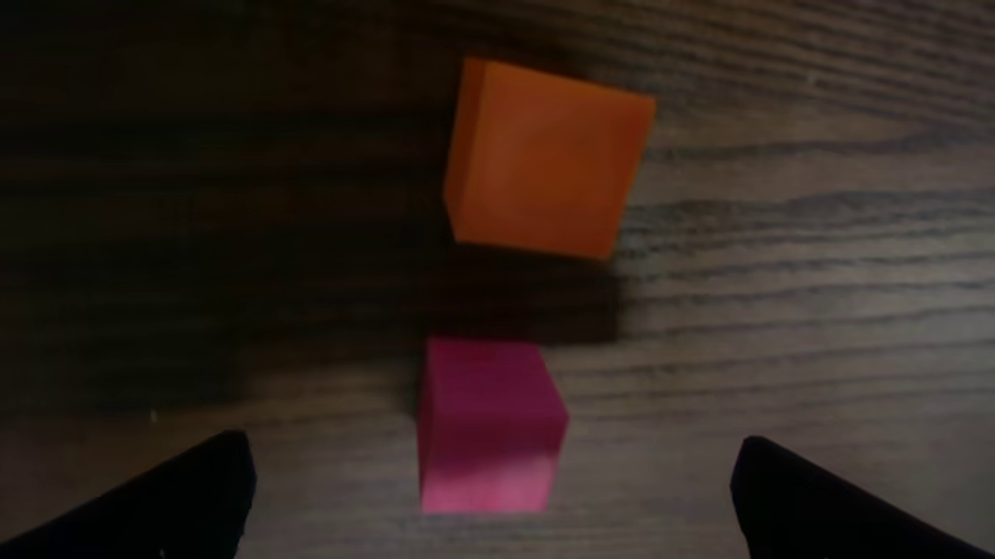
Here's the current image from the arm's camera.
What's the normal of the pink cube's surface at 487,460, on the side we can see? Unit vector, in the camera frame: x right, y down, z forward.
(0.16, 0.40, -0.90)

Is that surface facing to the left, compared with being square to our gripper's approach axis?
no

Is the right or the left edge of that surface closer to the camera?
the left edge

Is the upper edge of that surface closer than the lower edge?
yes

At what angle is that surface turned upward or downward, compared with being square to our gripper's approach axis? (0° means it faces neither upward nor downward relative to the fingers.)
2 degrees upward

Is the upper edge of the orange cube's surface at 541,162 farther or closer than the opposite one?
closer

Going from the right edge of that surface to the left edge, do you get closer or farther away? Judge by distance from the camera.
closer

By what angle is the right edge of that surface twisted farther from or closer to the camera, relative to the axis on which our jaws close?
13 degrees farther from the camera

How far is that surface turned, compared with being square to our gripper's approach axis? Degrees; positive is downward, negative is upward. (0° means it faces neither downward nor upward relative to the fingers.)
-1

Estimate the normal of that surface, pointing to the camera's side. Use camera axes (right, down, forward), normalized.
(0.18, 0.42, -0.89)

